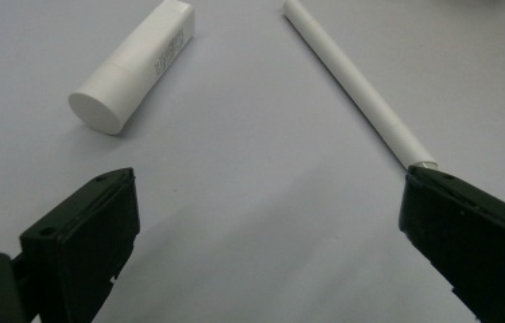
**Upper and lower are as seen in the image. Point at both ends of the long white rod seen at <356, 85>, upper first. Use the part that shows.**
<287, 0> and <427, 173>

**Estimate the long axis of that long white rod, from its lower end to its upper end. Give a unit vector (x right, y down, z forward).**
(-0.40, -0.81, 0.43)

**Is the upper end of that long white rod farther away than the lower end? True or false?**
True

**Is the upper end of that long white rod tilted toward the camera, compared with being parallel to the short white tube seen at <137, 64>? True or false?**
True

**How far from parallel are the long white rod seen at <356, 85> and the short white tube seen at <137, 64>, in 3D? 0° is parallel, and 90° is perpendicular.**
41°

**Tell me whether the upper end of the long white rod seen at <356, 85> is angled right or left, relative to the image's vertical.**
Left

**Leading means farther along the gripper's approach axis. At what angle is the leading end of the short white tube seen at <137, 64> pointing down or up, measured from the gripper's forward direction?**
38° up

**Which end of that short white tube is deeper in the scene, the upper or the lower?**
The upper end

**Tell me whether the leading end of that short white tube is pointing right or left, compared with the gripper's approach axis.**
Right

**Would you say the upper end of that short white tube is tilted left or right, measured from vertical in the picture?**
Right

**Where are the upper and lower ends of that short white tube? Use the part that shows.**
<188, 4> and <87, 125>

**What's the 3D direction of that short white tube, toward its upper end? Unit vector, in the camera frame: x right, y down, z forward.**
(0.29, -0.78, 0.56)

